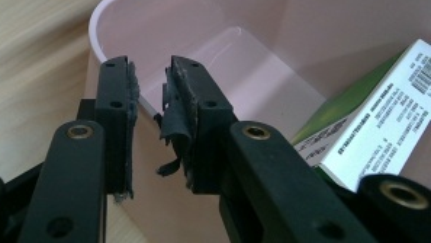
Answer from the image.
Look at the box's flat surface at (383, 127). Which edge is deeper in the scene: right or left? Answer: the right edge
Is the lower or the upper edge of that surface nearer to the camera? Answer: the lower edge
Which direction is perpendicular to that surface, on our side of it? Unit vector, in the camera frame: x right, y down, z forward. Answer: [0.39, -0.41, -0.83]
